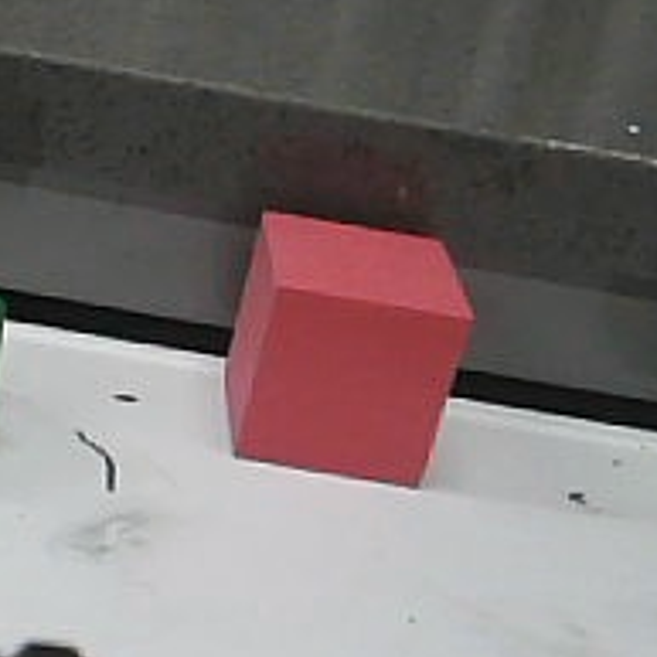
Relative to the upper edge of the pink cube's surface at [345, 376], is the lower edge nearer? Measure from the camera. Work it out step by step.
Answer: Normal (right, down, forward): x=0.08, y=0.45, z=-0.89
Result: No
